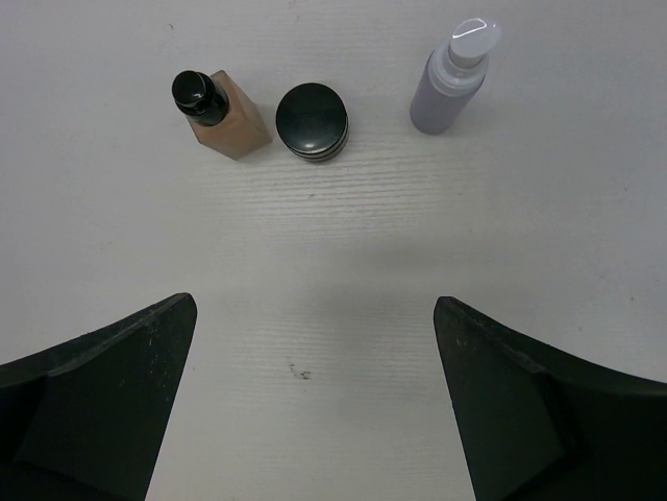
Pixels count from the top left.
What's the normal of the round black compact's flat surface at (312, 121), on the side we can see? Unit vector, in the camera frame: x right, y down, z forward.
(-0.06, 0.07, -1.00)

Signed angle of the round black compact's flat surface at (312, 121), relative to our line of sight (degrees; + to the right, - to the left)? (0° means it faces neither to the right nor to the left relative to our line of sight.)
-6

